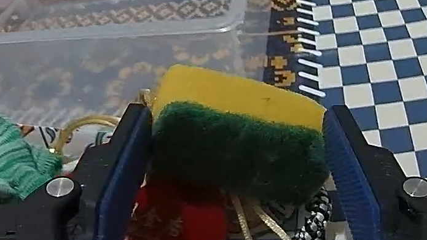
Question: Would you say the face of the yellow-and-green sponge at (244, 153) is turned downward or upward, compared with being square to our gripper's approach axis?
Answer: Down.

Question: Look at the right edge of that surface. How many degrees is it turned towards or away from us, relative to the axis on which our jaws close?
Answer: Away by 3 degrees.

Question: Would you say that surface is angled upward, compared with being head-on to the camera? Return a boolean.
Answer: False

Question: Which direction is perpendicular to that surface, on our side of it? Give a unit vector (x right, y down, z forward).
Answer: [0.01, 0.61, -0.79]

